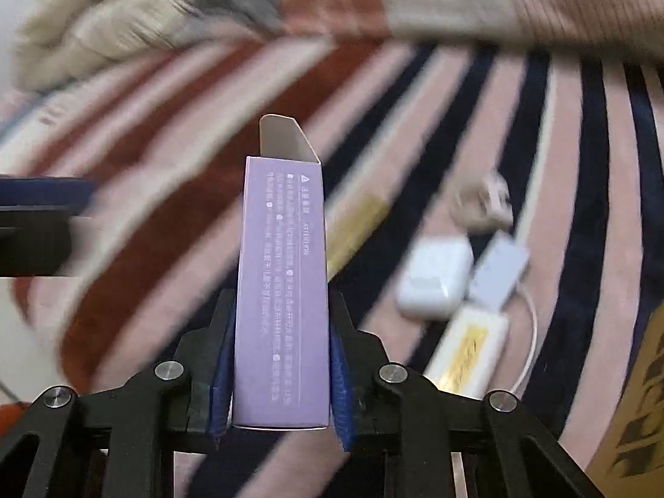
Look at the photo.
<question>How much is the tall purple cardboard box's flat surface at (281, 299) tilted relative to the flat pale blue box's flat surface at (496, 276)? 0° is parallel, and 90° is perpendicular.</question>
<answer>23 degrees</answer>
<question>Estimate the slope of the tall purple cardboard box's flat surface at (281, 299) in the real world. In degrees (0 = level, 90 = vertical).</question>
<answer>22 degrees</answer>
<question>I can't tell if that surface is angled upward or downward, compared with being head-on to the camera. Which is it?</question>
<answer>up</answer>
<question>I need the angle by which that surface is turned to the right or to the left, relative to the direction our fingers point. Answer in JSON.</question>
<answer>{"direction": "right", "degrees": 6}</answer>
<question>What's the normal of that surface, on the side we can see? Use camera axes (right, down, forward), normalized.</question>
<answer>(0.22, -0.39, -0.89)</answer>
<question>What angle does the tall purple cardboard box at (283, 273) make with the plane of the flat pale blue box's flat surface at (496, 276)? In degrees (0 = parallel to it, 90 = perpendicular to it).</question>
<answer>10 degrees</answer>
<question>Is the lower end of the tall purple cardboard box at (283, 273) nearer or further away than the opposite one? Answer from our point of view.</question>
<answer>nearer</answer>
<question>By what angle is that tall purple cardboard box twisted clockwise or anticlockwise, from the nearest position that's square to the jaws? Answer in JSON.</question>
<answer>{"direction": "clockwise", "degrees": 1}</answer>
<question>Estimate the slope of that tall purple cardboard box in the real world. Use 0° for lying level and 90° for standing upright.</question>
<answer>11 degrees</answer>
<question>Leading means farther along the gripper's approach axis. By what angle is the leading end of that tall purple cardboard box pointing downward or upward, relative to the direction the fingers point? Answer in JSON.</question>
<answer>{"direction": "up", "degrees": 46}</answer>
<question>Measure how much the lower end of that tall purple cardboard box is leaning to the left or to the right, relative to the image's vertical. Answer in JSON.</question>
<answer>{"direction": "none", "degrees": 0}</answer>
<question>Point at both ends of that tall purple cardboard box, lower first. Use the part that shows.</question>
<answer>(281, 430) and (284, 115)</answer>
